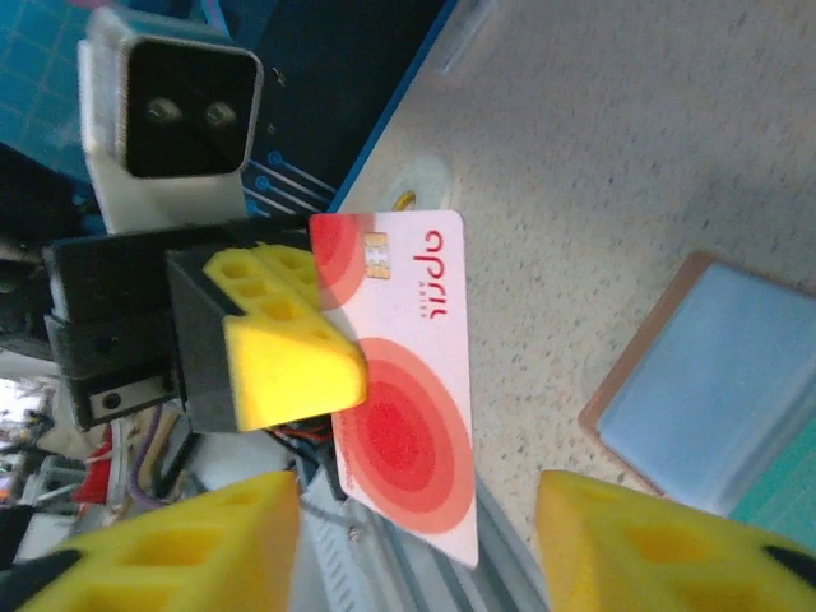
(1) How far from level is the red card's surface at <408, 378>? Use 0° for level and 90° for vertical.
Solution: 34°
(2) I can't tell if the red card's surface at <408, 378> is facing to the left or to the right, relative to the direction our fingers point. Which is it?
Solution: to the left
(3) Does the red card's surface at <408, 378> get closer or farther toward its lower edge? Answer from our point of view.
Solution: farther
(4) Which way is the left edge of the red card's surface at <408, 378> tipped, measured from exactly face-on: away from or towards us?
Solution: away from us
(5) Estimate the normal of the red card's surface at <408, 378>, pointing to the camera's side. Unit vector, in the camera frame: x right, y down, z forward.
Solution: x=-0.70, y=0.20, z=-0.69
